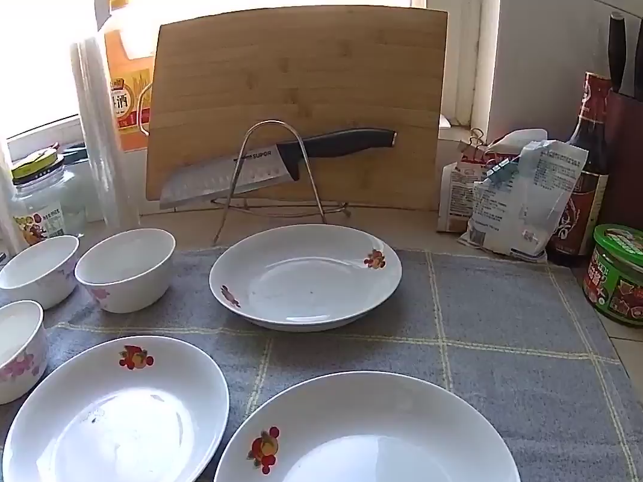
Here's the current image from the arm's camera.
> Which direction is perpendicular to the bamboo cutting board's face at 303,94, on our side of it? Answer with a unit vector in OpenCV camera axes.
x=-0.20, y=0.10, z=-0.98
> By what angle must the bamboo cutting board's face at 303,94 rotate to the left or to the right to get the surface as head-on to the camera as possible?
turn it to the right by 14°
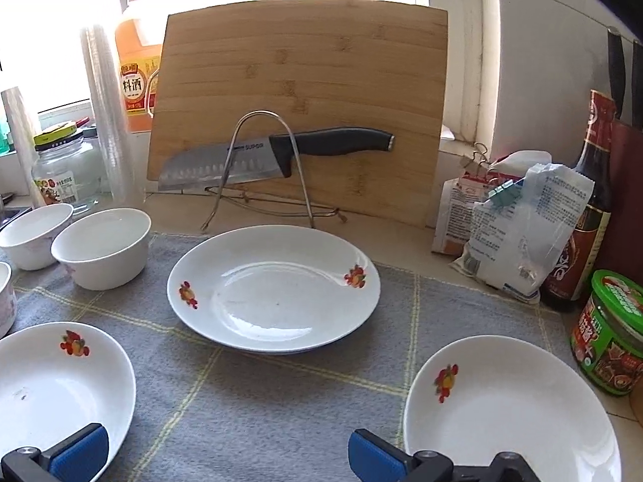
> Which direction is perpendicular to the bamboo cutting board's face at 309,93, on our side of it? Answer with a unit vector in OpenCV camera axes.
x=-0.28, y=0.08, z=-0.96
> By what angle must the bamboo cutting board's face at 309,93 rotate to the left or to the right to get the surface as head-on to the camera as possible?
turn it to the right by 18°
